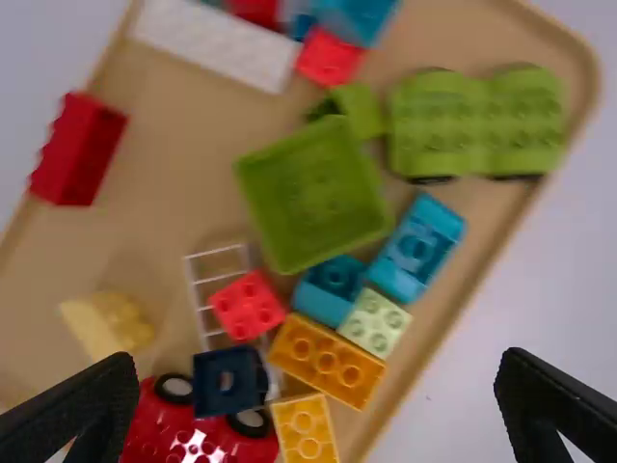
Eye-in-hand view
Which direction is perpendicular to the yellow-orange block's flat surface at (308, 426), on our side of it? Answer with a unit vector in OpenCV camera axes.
[-0.02, 0.03, -1.00]
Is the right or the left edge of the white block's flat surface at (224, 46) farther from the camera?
left
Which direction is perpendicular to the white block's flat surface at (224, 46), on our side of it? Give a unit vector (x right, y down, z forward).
[-0.13, 0.20, -0.97]
